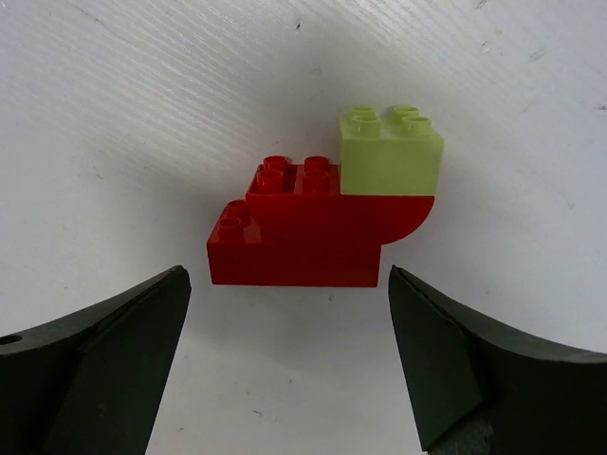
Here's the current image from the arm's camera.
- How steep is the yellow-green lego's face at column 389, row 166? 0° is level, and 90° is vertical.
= 4°
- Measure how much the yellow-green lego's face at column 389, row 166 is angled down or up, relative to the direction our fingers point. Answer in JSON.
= {"direction": "up", "degrees": 25}
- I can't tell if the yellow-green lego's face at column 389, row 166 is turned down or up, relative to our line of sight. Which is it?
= Down
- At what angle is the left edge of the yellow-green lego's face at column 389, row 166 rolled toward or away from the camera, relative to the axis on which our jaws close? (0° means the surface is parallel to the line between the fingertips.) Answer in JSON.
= {"direction": "away", "degrees": 2}
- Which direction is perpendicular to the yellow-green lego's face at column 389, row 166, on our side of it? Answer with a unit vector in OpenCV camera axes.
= x=-0.04, y=0.42, z=-0.91
